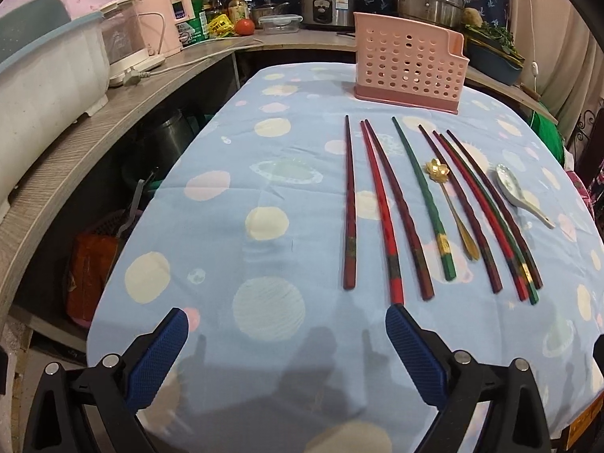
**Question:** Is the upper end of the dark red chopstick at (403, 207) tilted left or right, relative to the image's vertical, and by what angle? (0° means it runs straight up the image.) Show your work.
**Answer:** Ends: upper (365, 119); lower (428, 299)
Result: 19 deg left

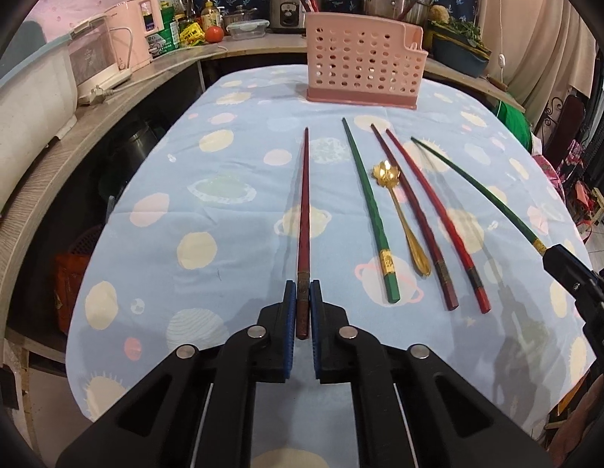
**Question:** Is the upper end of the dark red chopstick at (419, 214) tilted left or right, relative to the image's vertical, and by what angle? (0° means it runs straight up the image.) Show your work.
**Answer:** Ends: upper (371, 124); lower (453, 309)
Result: 24 deg left

